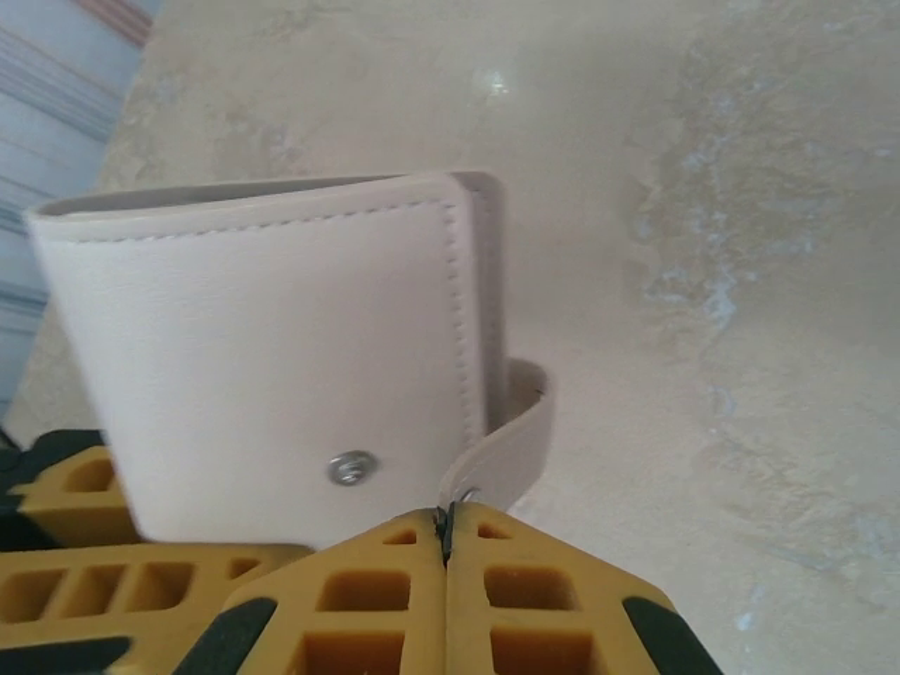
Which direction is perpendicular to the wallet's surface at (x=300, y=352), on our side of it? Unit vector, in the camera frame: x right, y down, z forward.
(0.06, 0.48, -0.87)
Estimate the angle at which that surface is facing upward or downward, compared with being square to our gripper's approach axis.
downward by 2 degrees
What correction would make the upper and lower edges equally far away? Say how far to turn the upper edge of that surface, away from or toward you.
turn it away from me by 31 degrees
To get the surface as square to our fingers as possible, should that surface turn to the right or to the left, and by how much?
turn it to the left by 4 degrees
